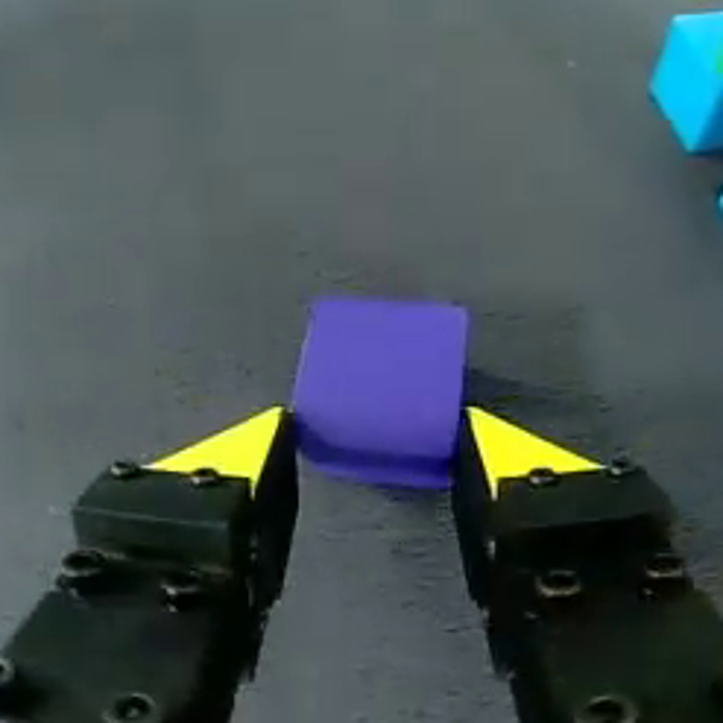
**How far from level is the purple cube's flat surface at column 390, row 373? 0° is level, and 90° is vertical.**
2°

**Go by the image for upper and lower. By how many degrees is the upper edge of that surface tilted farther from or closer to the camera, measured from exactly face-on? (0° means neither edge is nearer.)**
21° farther

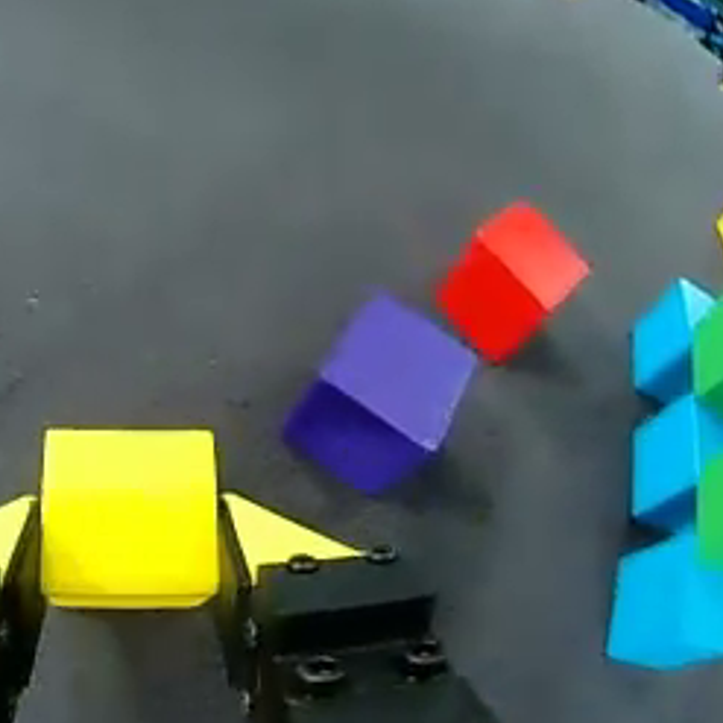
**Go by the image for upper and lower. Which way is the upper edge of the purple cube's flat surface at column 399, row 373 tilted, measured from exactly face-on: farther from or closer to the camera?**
Farther

